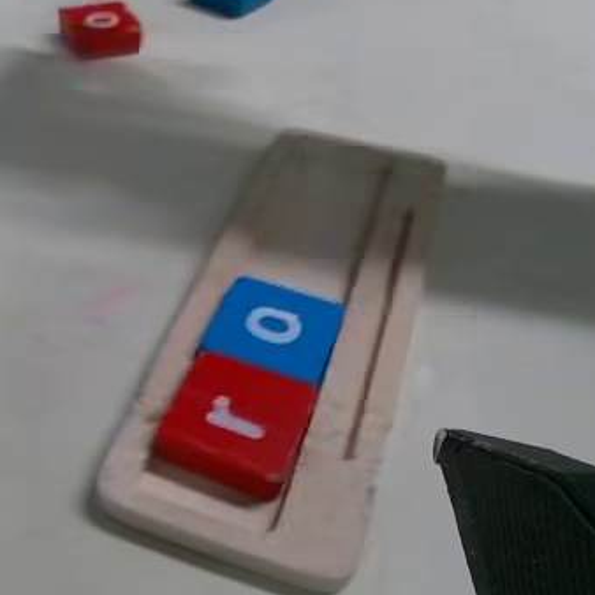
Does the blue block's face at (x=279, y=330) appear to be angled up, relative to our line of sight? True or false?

true

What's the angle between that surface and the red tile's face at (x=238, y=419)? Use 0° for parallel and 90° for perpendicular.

0 deg

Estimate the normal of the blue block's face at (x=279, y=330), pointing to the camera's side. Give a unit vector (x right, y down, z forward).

(0.20, -0.74, -0.65)

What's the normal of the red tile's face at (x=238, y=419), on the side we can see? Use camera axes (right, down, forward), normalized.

(0.20, -0.74, -0.65)

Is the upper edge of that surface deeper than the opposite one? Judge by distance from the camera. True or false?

true

